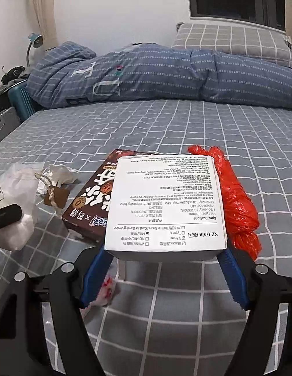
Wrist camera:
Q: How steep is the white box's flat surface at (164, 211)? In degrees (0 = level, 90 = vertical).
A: 16°
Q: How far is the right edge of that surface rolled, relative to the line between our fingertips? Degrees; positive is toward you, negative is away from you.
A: 2
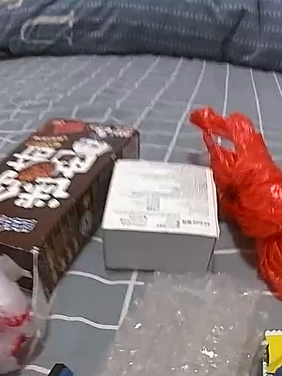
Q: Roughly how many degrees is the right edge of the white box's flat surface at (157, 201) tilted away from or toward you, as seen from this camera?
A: 5° away
